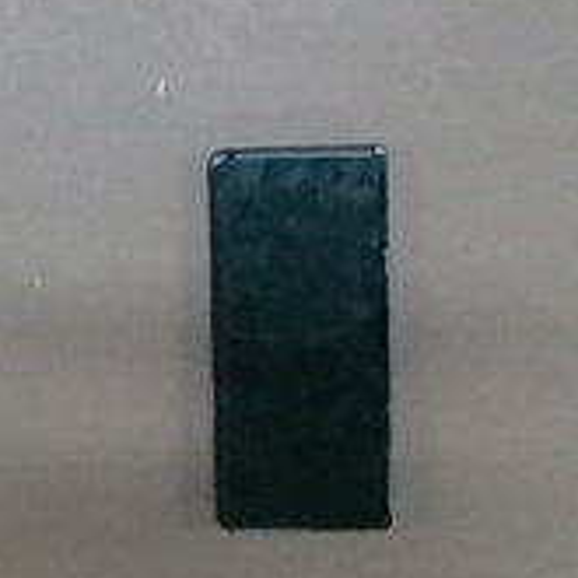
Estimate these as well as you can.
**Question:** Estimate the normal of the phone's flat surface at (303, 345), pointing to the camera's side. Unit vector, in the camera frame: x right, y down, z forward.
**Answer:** [0.10, 0.14, -0.98]

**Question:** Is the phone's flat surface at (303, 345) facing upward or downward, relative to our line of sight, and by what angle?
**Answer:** 11 degrees down.

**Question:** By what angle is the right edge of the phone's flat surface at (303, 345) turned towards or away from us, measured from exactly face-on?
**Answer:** 7 degrees away.

